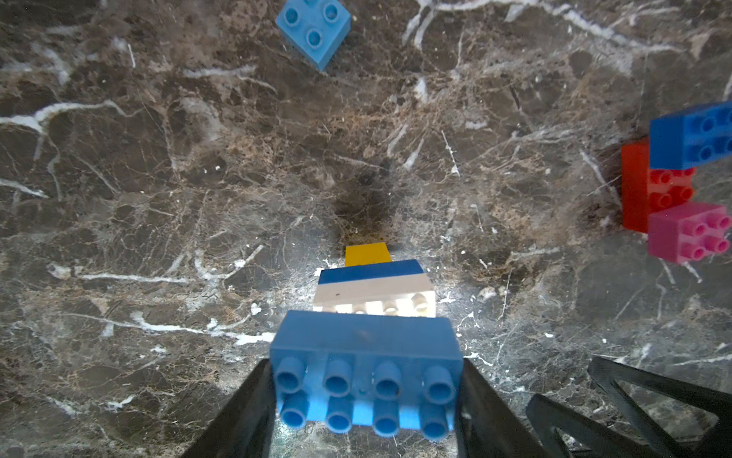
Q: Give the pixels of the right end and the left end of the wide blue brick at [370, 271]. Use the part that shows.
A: [422, 265] and [318, 278]
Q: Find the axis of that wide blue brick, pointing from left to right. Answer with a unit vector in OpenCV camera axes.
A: x=0.99, y=-0.12, z=0.02
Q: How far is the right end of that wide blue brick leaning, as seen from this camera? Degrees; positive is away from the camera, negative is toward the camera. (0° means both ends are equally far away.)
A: 1
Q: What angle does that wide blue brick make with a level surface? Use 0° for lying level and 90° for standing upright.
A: 1 degree
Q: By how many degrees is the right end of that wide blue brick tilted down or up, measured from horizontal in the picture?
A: 7 degrees up
